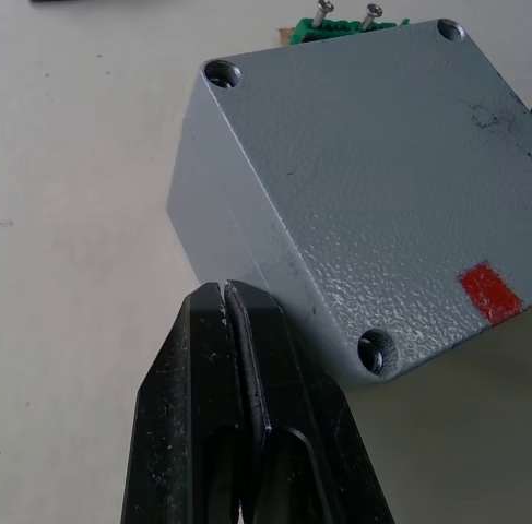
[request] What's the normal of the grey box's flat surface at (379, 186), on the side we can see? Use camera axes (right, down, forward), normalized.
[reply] (0.34, -0.34, -0.88)
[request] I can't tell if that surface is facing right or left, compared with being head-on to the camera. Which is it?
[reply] Right
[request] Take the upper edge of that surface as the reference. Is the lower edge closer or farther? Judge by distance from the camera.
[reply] Closer
